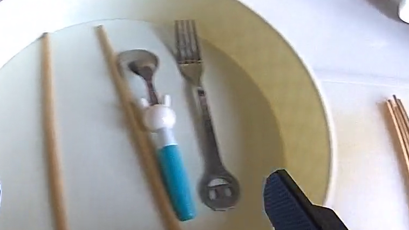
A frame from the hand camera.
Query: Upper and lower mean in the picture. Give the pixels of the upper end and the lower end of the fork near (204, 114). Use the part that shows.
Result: (181, 19) and (223, 210)
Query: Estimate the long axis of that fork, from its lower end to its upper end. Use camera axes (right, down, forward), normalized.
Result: [-0.20, -0.87, 0.45]
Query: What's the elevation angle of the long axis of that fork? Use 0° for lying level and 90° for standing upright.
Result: 1 deg
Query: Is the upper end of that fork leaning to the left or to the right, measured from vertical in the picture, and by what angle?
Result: 12 deg left
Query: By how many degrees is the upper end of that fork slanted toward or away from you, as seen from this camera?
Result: 30 deg away
